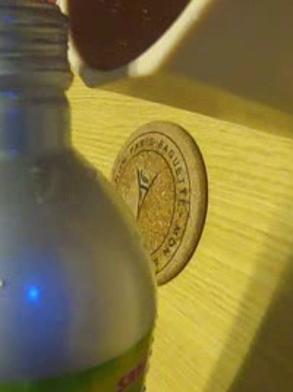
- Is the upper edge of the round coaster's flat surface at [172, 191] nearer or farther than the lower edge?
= farther
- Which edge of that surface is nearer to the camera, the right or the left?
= right
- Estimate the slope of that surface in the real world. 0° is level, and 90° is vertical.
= 1°
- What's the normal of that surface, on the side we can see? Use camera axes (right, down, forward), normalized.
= [-0.81, -0.18, -0.56]
